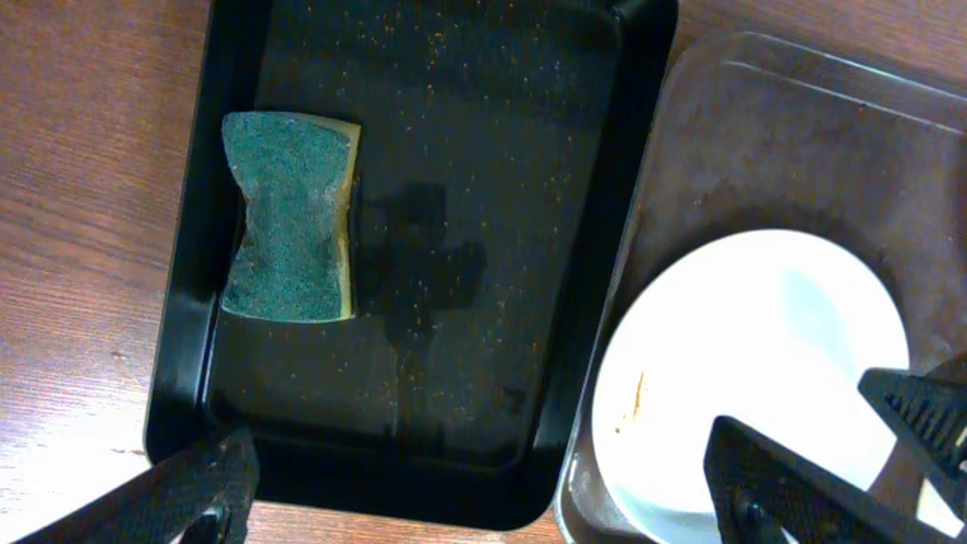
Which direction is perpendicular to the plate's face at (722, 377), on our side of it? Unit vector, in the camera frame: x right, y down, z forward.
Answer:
x=0.13, y=0.13, z=-0.98
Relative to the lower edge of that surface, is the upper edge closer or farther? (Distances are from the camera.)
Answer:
closer
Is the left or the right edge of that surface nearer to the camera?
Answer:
the left edge
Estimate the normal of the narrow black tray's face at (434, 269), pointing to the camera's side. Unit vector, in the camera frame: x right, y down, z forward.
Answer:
x=0.14, y=0.12, z=-0.98
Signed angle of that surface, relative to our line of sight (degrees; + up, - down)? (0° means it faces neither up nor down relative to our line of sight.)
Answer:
-7
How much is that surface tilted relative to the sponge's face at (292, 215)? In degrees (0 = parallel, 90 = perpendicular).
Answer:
6 degrees
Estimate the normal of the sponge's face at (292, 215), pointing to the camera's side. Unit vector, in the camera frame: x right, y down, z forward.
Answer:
x=0.21, y=0.20, z=-0.96
